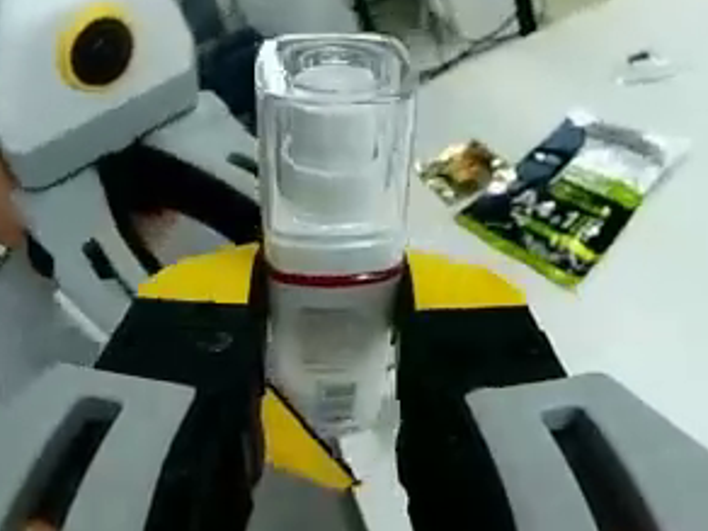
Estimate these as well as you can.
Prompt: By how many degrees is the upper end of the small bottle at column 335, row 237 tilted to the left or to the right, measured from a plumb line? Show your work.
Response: Ends: upper column 344, row 34; lower column 323, row 437
Axis, lower to upper (right, down, forward): [0.06, -0.81, -0.58]
Up: [-0.27, -0.65, -0.71]
Result: 21 deg to the right

